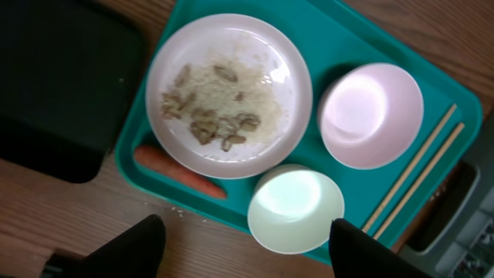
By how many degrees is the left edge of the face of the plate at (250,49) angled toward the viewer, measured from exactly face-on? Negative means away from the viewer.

7

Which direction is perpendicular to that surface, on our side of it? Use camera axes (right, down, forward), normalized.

x=0.10, y=0.28, z=-0.95

